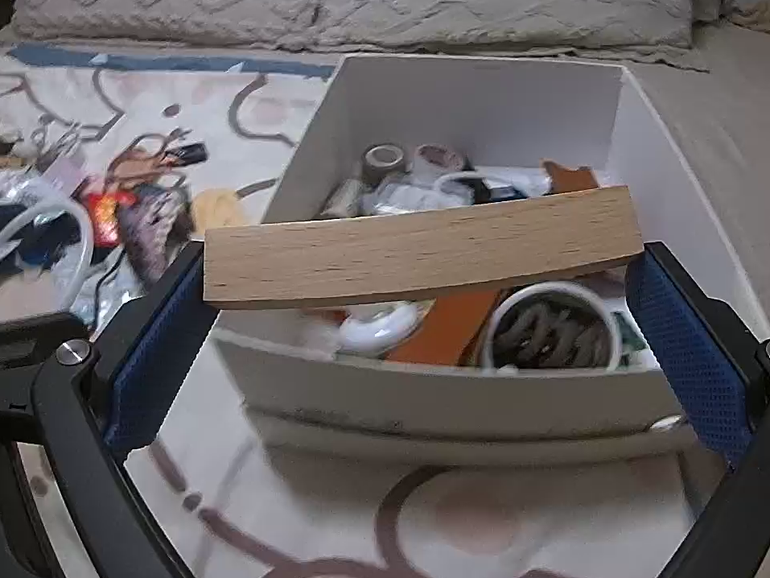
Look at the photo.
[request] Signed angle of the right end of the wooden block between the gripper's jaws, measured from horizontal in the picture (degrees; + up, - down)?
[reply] 6
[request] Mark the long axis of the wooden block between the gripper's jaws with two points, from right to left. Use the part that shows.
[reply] (x=638, y=222) and (x=202, y=269)
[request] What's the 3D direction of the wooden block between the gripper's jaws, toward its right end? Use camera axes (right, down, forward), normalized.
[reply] [0.99, -0.10, -0.04]
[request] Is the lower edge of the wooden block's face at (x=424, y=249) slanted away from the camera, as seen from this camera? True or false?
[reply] false
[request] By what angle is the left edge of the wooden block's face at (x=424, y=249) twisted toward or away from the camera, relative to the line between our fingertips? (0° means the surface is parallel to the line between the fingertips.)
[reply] 0°
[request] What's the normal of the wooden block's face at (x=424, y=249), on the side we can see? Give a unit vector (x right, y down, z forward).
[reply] [-0.07, -0.24, -0.97]
